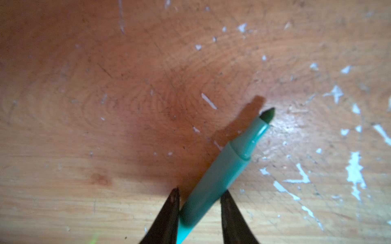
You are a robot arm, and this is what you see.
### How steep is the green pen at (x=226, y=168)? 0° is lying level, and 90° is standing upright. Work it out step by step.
Ends: lower (x=172, y=237); upper (x=274, y=108)
Axis, upper to lower (right, down, forward): (-0.55, 0.79, 0.28)
Up: (-0.09, 0.41, -0.91)
Result: 7 degrees

